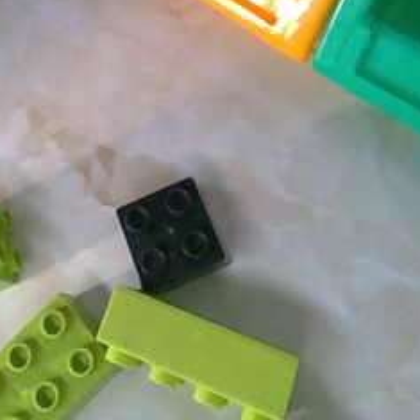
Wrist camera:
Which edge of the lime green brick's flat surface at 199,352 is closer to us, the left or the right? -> right
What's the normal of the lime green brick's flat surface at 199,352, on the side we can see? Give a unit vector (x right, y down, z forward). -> x=-0.13, y=-0.18, z=-0.98
